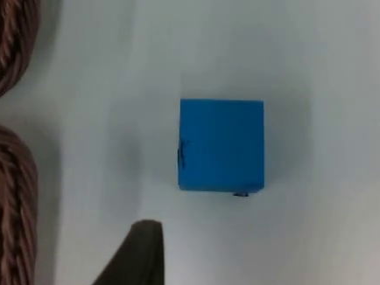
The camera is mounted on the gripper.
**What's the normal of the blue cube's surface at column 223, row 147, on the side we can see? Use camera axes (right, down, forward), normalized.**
(-0.01, -0.19, -0.98)

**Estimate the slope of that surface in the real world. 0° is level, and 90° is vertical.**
1°

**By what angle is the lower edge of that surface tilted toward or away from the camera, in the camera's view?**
toward by 11°

